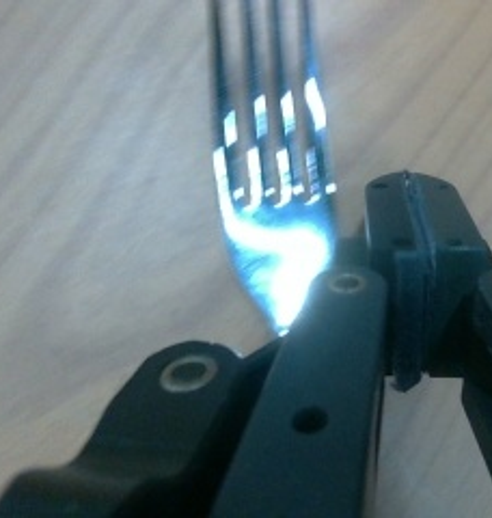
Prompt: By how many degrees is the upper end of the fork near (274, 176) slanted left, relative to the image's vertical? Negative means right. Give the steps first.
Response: Ends: upper (258, 1); lower (289, 332)
Result: 5

